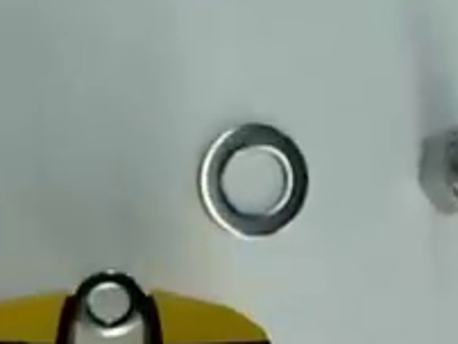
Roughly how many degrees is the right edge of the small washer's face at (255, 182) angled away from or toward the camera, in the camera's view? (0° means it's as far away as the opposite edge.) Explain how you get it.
Normal (right, down, forward): x=0.26, y=-0.10, z=-0.96
Result: 18° away from the camera.

